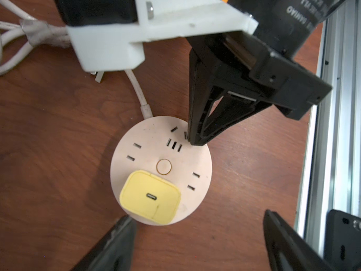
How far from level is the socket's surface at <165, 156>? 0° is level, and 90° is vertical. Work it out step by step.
Normal (right, down, forward): [0.13, -0.16, -0.98]
Up: [0.10, -0.13, -0.99]
Result: 3°
